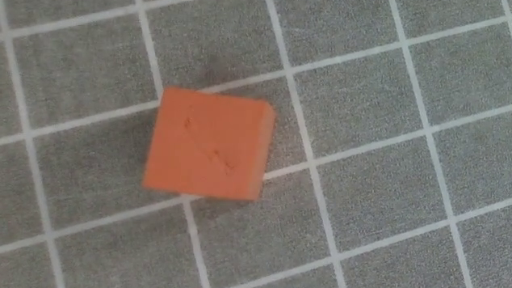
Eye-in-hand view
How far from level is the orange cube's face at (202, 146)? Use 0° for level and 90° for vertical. 1°
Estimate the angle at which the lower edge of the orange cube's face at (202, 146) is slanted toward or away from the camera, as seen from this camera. Toward the camera by 3°
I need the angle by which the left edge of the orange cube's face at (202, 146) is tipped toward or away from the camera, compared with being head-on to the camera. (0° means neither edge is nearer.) Away from the camera by 10°
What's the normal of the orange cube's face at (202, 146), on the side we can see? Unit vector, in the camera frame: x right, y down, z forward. x=-0.10, y=-0.06, z=-0.99
